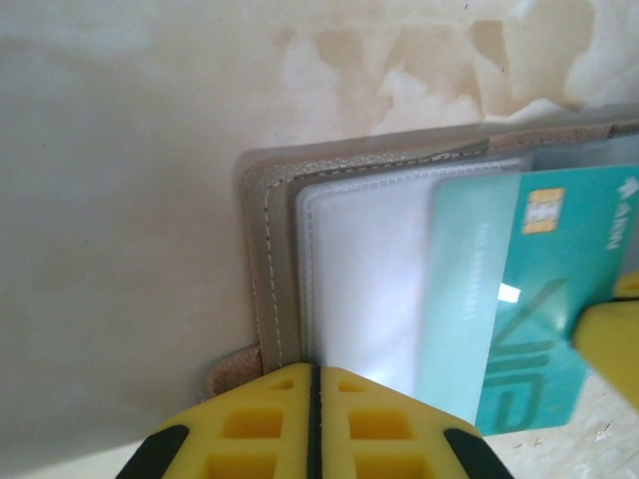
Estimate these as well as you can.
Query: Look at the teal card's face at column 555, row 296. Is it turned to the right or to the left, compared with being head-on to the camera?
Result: To the right.
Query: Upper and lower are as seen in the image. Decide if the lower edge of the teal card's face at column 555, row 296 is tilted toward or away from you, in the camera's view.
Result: Away from me.
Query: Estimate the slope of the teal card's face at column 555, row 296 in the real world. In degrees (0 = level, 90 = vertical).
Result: 17°.
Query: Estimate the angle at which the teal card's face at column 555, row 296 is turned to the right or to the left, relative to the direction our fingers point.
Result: 7° to the right.
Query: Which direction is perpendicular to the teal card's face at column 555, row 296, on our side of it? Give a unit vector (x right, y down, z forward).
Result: x=0.14, y=0.40, z=-0.91
